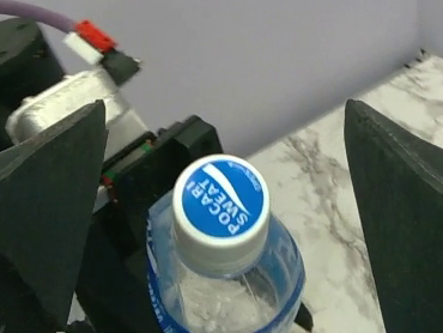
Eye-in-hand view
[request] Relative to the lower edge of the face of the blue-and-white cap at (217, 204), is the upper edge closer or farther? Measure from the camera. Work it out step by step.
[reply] Normal (right, down, forward): (0.01, -0.33, -0.94)
Result: Farther.
